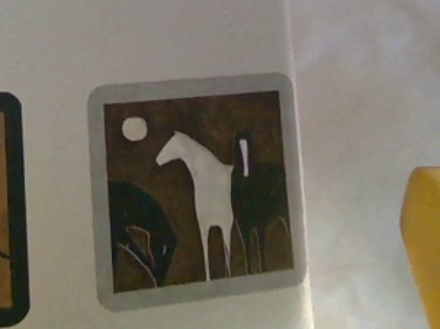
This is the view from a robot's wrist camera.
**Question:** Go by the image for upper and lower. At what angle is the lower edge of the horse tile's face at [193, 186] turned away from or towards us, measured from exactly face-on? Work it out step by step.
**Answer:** Normal (right, down, forward): x=0.29, y=0.19, z=-0.94
Result: 13 degrees away

